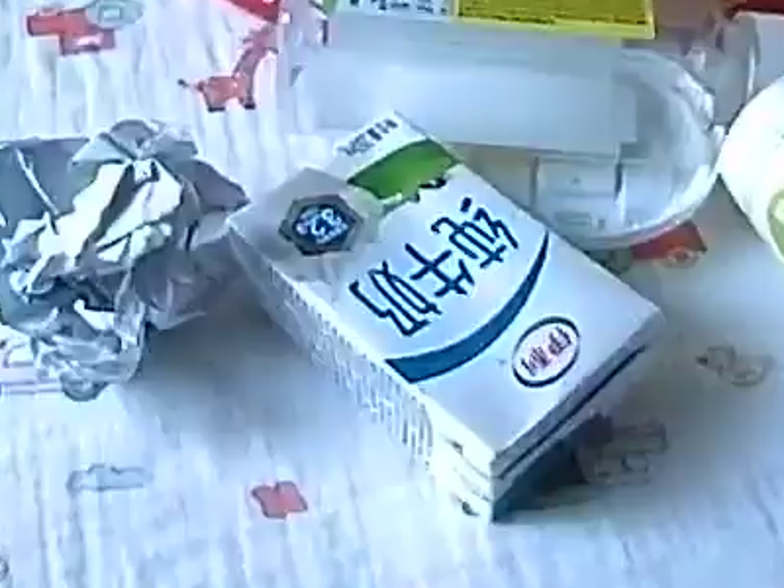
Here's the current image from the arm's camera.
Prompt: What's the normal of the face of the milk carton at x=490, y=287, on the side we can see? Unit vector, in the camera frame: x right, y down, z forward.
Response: [-0.06, -0.56, -0.82]

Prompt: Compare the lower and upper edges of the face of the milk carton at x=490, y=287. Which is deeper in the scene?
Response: upper

